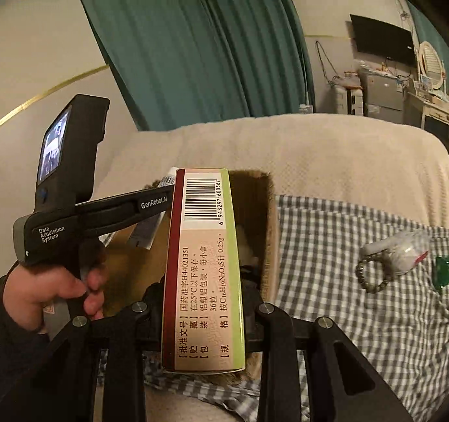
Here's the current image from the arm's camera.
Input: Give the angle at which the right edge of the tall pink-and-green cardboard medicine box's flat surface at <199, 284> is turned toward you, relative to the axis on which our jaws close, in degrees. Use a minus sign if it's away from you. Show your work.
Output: Normal (right, down, forward): [0.05, -0.64, -0.77]
Line between the fingertips: [0.99, 0.00, 0.11]
Result: 2
